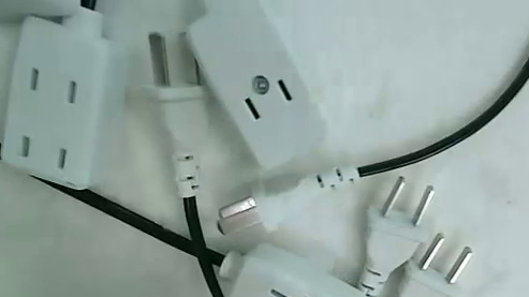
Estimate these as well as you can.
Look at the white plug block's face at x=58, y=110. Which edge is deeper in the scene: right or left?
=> the left edge
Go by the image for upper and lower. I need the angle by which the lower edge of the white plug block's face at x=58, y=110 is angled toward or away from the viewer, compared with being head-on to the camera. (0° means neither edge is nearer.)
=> 4 deg away from the viewer
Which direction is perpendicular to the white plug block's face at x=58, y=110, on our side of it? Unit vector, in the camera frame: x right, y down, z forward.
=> x=-0.24, y=0.09, z=-0.97
